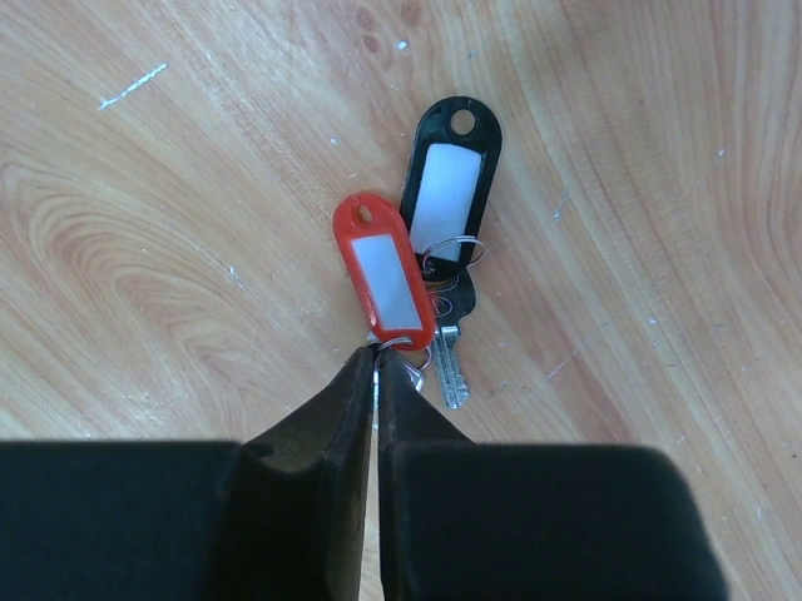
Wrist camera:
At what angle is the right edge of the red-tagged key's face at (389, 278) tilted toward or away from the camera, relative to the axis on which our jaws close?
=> Toward the camera by 7°
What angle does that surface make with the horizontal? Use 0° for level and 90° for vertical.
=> 5°
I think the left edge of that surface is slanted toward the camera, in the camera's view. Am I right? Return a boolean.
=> False
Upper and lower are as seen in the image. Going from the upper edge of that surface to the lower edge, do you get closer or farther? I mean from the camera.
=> Farther
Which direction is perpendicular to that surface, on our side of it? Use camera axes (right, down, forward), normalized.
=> [-0.12, 0.41, -0.91]
